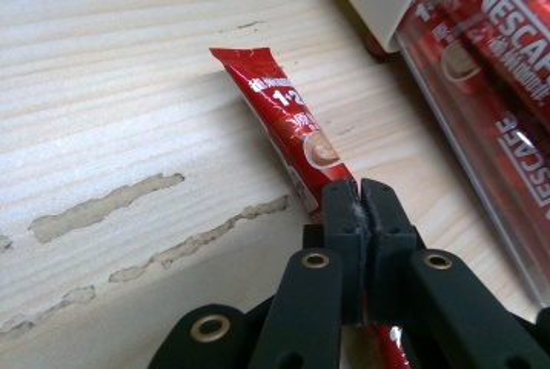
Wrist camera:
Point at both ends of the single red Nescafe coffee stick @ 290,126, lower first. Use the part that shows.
339,208 and 235,34
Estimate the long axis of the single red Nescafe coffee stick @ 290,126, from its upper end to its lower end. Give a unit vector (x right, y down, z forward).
[0.48, 0.85, -0.22]
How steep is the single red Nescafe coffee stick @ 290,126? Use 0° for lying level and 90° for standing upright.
3 degrees
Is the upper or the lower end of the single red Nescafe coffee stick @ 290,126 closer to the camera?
lower
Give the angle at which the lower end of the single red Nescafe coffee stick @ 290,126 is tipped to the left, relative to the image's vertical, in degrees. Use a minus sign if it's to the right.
-31
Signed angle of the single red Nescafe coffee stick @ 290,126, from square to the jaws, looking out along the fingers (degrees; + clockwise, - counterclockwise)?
-33
